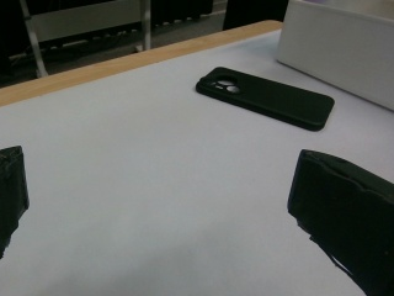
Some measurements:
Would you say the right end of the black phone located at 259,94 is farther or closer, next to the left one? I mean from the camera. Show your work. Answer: Ends: right 329,117; left 199,74
Axis, left to right (right, down, forward): [0.86, 0.42, -0.30]
Result: Closer
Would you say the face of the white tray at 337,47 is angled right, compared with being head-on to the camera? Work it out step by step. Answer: Normal (right, down, forward): [-0.77, 0.38, -0.50]
Result: No
